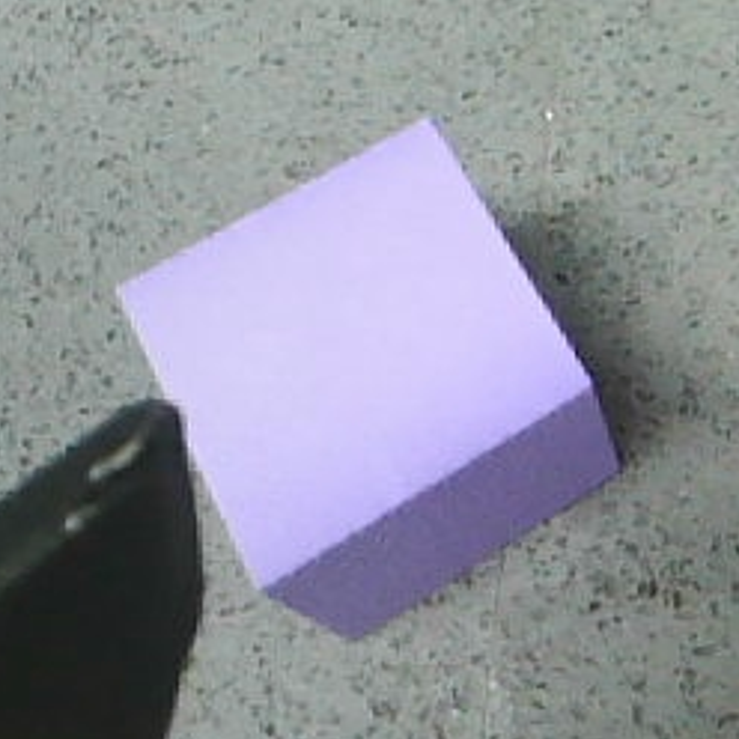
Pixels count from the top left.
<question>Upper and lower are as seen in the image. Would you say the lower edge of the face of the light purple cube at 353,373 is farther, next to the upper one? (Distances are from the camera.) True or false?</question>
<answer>False.</answer>
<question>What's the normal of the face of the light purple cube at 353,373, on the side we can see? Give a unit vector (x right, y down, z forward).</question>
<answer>x=-0.22, y=-0.28, z=-0.93</answer>
